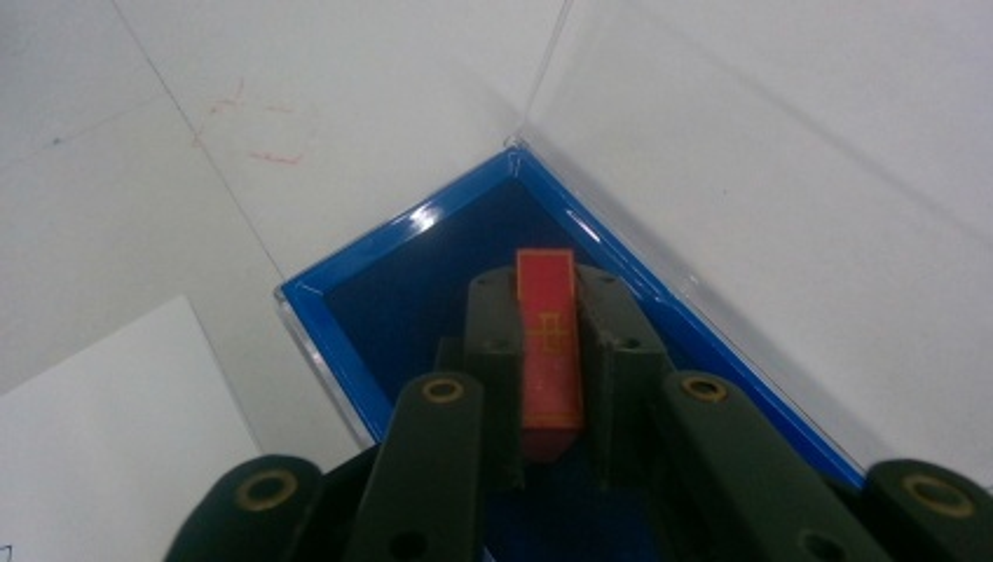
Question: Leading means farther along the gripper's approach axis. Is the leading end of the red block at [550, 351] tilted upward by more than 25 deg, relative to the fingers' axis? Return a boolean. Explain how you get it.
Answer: Ends: upper [545, 248]; lower [556, 460]
Axis, lower to upper (right, down, forward): [0.00, -0.88, 0.48]
Fingers: [-0.01, -0.31, 0.95]
Result: True

